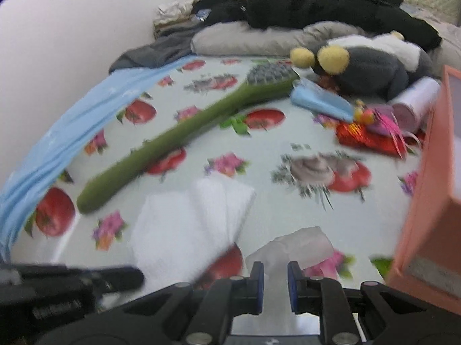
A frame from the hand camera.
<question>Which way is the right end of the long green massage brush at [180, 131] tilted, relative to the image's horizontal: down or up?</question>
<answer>up</answer>
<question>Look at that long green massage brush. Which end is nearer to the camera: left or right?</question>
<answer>the left end</answer>
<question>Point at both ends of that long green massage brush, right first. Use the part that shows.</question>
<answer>[295, 70] and [78, 209]</answer>
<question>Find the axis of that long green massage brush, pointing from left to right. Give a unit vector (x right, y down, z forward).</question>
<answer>(0.73, -0.56, 0.38)</answer>
